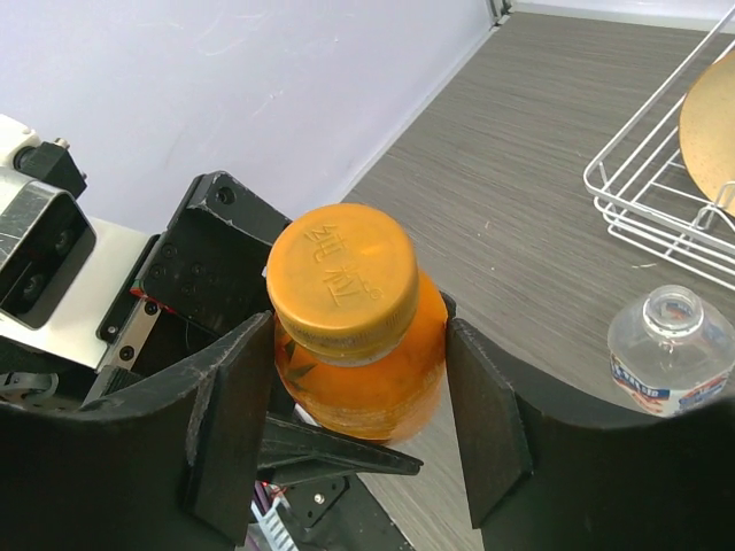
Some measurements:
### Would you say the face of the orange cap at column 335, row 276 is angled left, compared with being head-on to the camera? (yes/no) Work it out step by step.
Normal (right, down, forward): x=-0.13, y=-0.48, z=-0.87
Result: Yes

